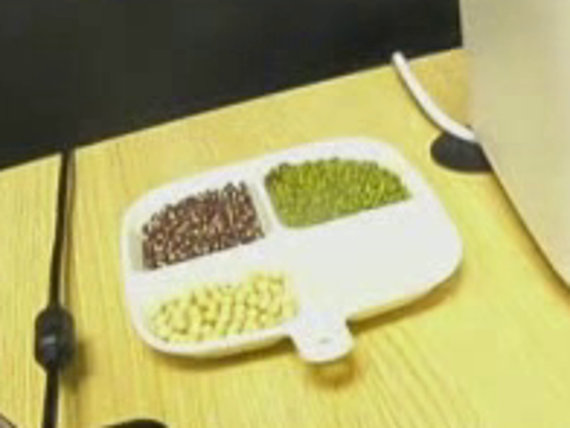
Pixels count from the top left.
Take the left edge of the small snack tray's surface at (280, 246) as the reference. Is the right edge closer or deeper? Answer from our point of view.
closer
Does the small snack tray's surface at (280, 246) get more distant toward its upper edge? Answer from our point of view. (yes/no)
yes
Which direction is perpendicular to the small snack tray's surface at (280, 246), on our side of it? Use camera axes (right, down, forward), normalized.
x=-0.23, y=-0.80, z=-0.55
